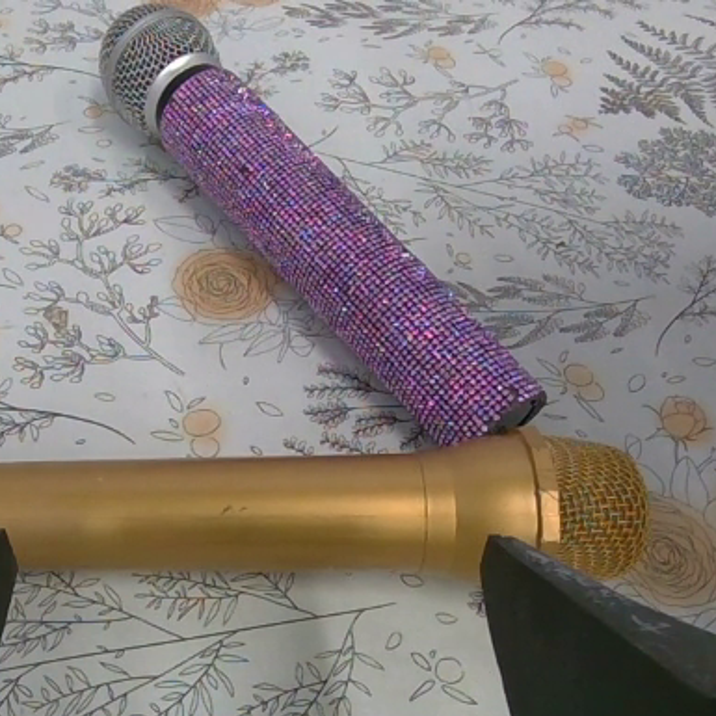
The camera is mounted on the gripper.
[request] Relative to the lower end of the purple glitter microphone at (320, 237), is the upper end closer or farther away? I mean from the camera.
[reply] Farther away.
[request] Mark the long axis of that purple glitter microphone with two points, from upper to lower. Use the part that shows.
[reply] (114, 21) and (509, 437)
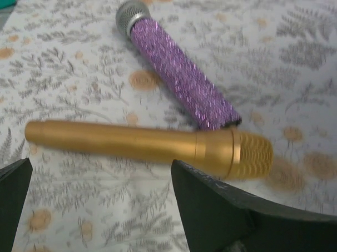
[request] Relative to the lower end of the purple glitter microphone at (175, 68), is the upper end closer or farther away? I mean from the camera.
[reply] Farther away.
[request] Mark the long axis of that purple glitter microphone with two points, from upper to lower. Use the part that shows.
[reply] (122, 4) and (228, 131)
